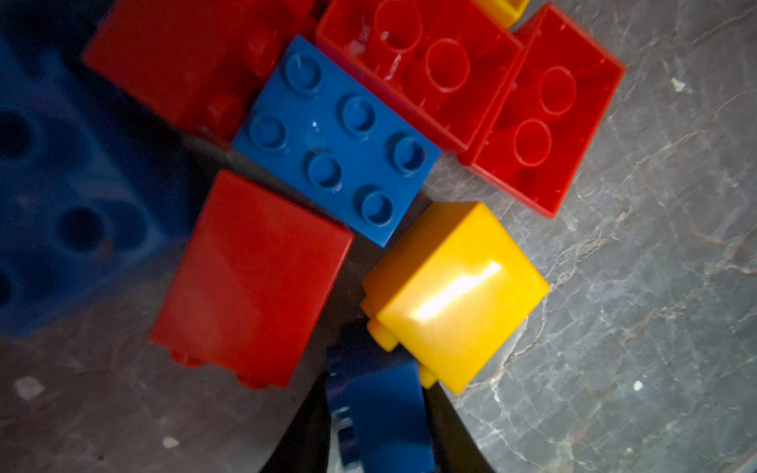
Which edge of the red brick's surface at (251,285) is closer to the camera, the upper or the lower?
upper
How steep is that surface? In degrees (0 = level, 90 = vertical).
1°
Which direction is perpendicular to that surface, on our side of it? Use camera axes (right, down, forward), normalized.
[0.18, 0.10, -0.98]
